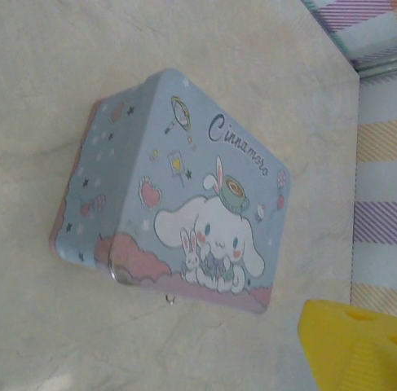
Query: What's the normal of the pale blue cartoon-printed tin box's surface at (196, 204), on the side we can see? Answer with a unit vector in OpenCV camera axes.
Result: [0.78, 0.01, -0.63]
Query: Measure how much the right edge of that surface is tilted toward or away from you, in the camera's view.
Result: Away by 51 degrees.
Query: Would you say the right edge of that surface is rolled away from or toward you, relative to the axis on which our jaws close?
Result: Away.
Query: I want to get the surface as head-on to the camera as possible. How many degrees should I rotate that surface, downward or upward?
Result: Turn it up by 2 degrees.
